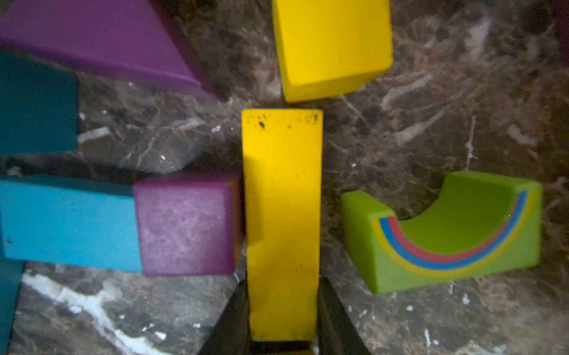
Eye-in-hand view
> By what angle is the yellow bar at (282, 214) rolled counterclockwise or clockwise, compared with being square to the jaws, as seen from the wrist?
1° counterclockwise
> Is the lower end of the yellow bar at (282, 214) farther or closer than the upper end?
farther
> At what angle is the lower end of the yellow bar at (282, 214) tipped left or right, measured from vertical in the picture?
1° right
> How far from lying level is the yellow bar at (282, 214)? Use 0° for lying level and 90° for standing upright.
0°
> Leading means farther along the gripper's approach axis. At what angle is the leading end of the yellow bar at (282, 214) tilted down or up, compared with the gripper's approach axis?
74° up
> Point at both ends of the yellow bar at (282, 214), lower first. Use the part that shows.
(284, 343) and (281, 108)
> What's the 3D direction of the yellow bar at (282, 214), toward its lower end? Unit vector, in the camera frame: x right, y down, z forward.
x=0.01, y=0.98, z=0.19
